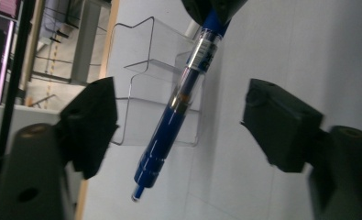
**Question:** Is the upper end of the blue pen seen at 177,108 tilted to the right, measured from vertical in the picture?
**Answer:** Yes.

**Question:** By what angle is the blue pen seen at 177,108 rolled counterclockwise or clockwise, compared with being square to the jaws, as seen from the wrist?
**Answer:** 26 deg CW.

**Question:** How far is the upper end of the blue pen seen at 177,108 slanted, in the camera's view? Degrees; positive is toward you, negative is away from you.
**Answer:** 3

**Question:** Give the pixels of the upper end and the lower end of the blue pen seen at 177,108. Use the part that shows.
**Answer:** 221,14 and 133,201

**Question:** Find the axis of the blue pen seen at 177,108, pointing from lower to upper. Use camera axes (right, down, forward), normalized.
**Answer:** x=0.42, y=-0.90, z=-0.03

